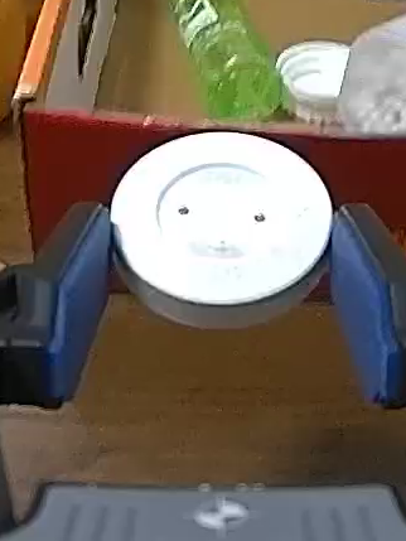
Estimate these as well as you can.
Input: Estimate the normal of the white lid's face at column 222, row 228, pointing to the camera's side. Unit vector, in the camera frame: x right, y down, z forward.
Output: (-0.04, -0.61, -0.79)
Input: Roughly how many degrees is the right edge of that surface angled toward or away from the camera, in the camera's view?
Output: Toward by 2 degrees.
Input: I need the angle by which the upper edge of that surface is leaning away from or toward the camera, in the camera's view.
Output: Away by 40 degrees.
